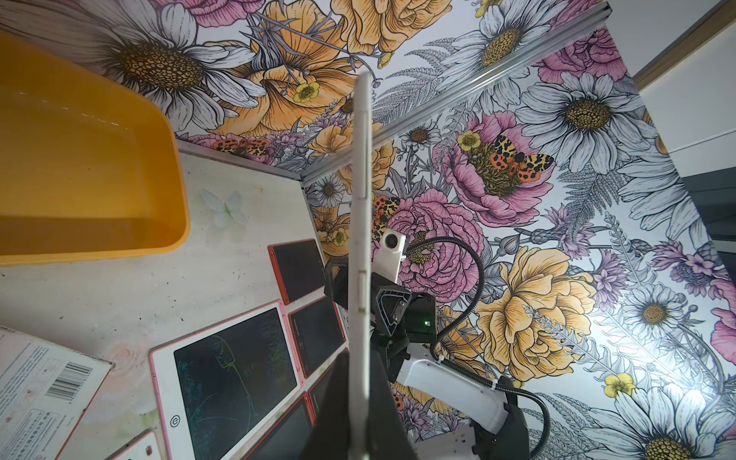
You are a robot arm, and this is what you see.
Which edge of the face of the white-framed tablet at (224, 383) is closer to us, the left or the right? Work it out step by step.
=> Normal (right, down, forward): [0.88, -0.34, -0.32]
Result: Left
